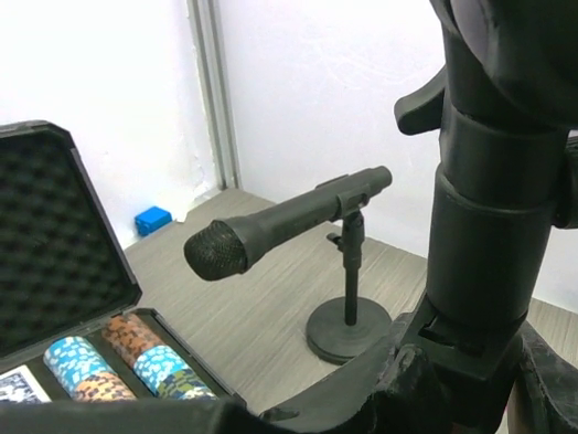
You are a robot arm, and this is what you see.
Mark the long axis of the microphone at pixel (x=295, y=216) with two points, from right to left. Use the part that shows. (x=390, y=173) and (x=189, y=265)
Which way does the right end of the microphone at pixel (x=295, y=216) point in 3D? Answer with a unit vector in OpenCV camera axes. [0.72, -0.35, 0.59]
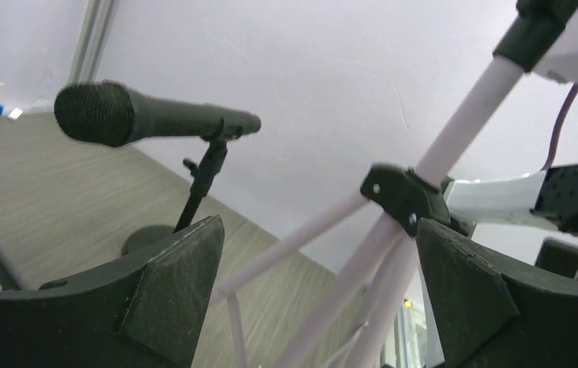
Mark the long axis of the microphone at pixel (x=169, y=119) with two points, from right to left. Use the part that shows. (x=260, y=125) and (x=54, y=110)
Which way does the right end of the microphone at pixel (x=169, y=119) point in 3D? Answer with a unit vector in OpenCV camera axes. [0.41, -0.13, 0.90]
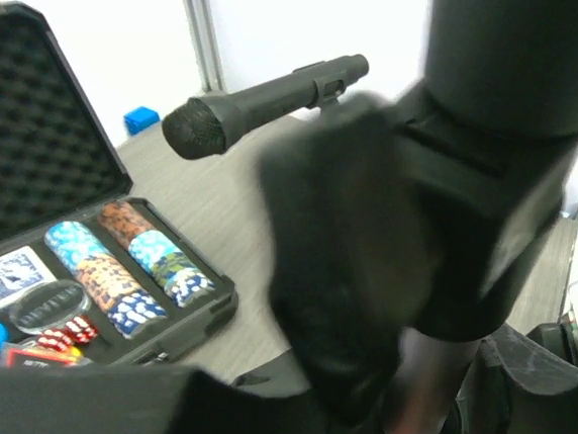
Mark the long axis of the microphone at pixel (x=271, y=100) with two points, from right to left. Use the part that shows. (x=367, y=61) and (x=167, y=142)
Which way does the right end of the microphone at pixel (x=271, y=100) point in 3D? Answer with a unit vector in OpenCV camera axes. [0.68, -0.49, 0.54]
